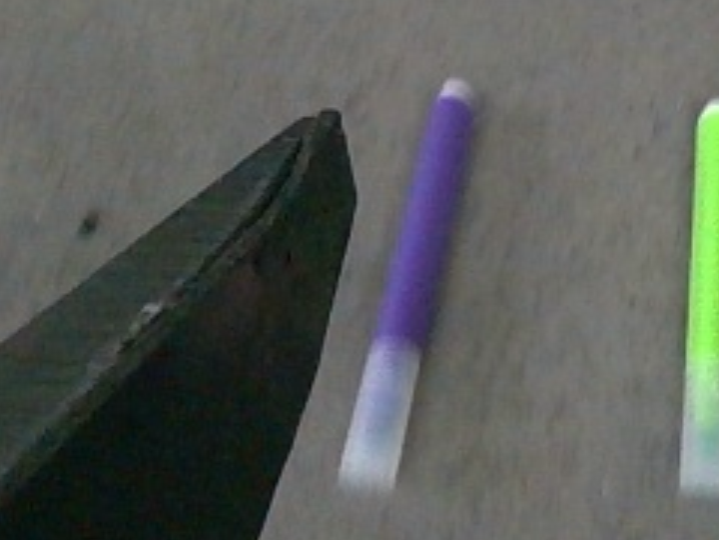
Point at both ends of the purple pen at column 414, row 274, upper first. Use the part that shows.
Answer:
column 460, row 80 and column 365, row 489
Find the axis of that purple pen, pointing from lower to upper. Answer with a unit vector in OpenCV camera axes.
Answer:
(0.20, -0.87, 0.45)
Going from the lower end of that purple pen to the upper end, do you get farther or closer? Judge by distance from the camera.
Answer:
farther
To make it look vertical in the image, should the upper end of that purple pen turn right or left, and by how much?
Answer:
turn it left by 13 degrees
